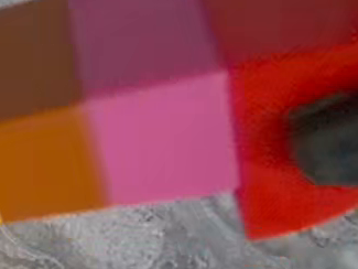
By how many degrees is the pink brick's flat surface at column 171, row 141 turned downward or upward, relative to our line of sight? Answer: 43° downward
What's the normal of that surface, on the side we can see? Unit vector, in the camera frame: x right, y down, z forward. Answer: [0.21, 0.66, -0.72]
